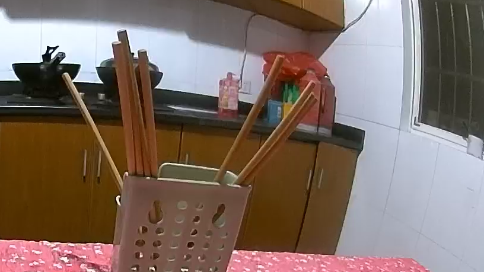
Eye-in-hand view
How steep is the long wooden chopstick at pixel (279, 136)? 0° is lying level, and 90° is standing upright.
60 deg
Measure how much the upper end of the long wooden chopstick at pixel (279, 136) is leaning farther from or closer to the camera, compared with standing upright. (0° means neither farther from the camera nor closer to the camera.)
4 deg closer
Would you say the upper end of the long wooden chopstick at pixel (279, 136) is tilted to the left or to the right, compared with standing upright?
right
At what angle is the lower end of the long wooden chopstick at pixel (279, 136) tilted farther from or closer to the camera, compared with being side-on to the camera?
6 deg farther
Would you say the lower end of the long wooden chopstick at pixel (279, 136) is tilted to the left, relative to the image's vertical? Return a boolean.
true
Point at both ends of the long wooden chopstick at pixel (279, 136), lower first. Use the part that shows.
(239, 185) and (318, 85)
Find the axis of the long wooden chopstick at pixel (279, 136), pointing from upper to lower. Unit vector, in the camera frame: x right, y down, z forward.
(-0.62, 0.76, 0.17)
